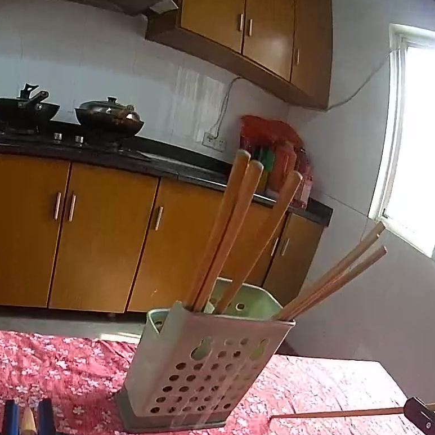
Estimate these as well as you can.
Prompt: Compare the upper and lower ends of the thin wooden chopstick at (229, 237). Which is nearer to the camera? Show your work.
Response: Ends: upper (257, 161); lower (195, 311)
Axis, lower to upper (right, down, forward): (0.29, -0.74, -0.61)
Result: The upper end

